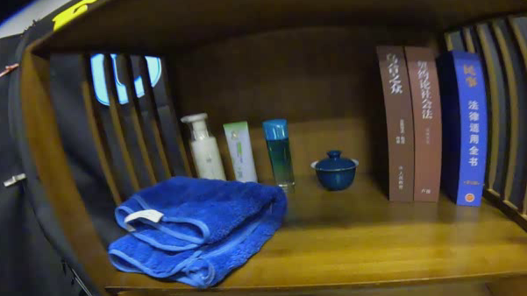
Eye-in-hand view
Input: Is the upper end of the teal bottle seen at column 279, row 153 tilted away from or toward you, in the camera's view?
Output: toward
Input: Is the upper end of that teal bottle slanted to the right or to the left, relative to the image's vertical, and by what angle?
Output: 11 degrees left
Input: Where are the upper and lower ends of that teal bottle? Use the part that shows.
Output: column 273, row 119 and column 285, row 187
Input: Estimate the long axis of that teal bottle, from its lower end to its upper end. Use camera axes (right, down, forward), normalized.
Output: [-0.18, -0.95, -0.27]
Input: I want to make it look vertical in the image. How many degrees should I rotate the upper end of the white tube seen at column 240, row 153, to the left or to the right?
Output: turn it 11 degrees right
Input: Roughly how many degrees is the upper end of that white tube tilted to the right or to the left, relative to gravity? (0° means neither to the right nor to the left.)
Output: 3 degrees right
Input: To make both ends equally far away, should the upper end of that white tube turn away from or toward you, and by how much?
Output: turn it 2 degrees away from me
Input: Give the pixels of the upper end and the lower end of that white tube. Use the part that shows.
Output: column 234, row 122 and column 247, row 184
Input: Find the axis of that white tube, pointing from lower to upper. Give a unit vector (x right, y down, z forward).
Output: [-0.16, -0.99, -0.03]
